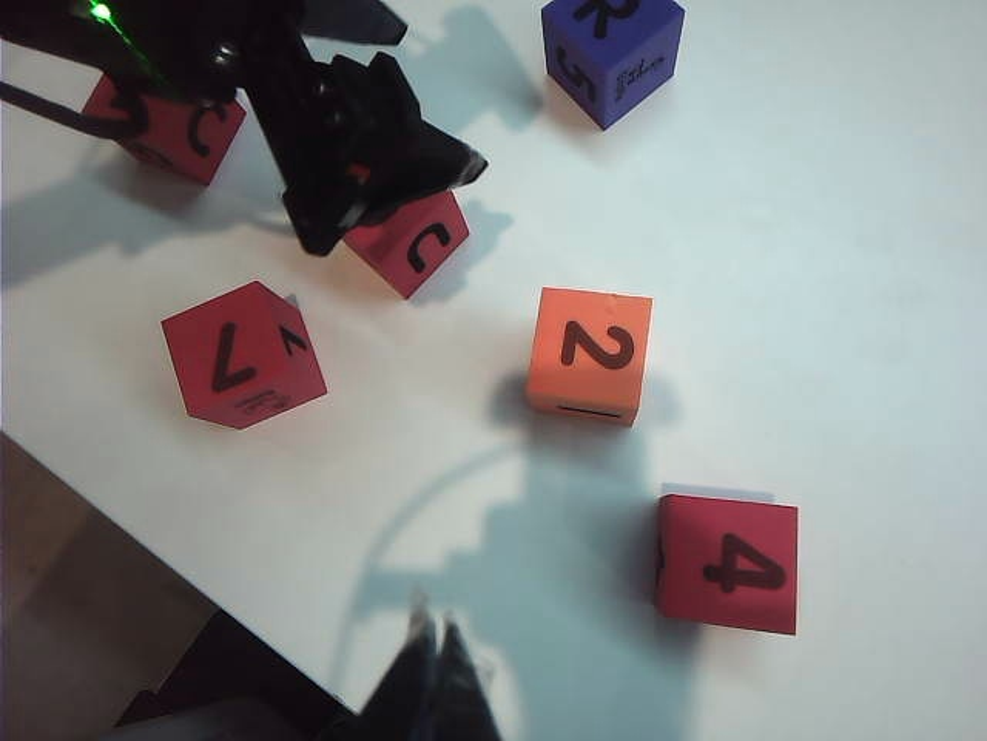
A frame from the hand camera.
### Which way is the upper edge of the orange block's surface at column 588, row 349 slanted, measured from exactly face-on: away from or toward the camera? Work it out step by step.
Normal (right, down, forward): [-0.13, -0.21, -0.97]
Result: away from the camera

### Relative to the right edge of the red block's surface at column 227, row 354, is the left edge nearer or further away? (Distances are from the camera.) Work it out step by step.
Normal (right, down, forward): [-0.11, -0.21, -0.97]
Result: further away

